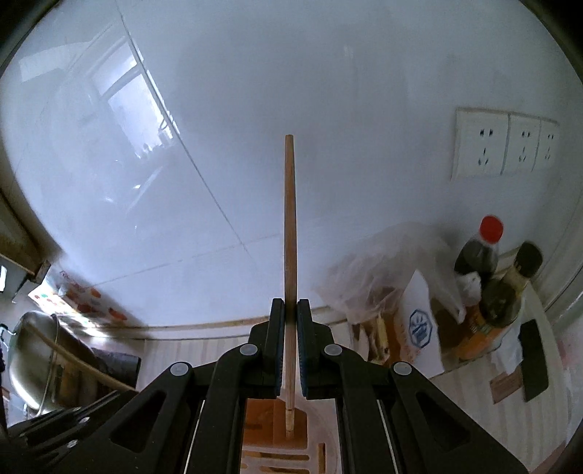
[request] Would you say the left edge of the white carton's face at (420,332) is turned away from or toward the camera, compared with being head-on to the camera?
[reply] Away from the camera.
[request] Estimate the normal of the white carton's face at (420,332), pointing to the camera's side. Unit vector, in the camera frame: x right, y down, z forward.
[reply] x=-0.99, y=0.02, z=-0.15
